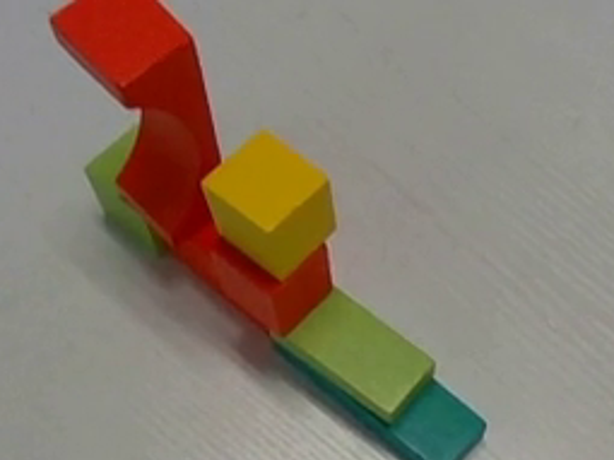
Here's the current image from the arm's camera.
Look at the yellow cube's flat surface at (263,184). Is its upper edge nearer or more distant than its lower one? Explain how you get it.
Normal (right, down, forward): [-0.07, -0.56, -0.83]
Result: More distant
